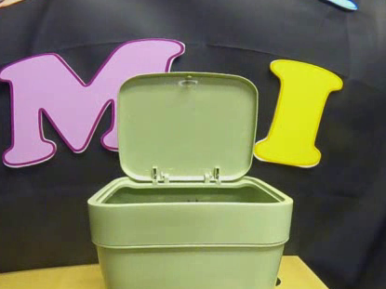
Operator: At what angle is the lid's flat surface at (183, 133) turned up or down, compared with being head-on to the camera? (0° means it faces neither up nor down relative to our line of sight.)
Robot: 1 deg down
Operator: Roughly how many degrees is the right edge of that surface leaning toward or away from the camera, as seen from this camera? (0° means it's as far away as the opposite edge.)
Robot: 4 deg away
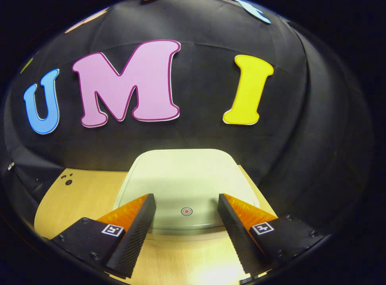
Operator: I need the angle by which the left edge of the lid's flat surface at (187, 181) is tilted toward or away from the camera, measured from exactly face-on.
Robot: 3 deg toward
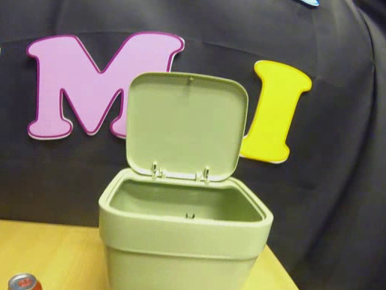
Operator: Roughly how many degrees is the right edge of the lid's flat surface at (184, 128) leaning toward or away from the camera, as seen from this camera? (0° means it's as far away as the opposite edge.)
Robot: 6 deg away
